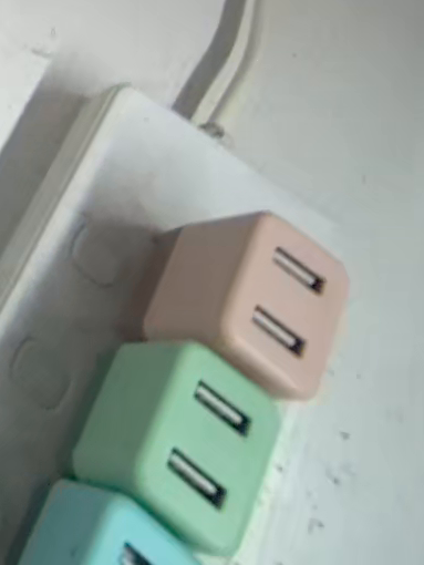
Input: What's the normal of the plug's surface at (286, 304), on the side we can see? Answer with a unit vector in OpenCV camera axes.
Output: [0.56, -0.15, -0.81]
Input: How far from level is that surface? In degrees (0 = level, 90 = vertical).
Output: 5 deg
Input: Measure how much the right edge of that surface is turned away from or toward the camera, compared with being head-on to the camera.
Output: 38 deg away from the camera
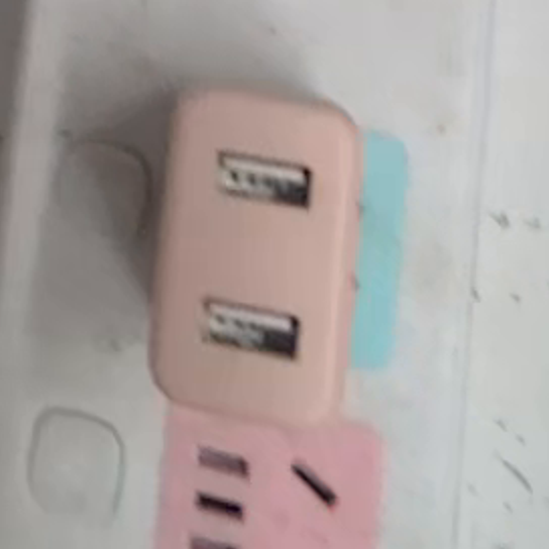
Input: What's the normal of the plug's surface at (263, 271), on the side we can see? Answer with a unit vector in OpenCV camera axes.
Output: [0.02, 0.13, -0.99]
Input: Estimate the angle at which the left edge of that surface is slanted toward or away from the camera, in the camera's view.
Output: 0 deg
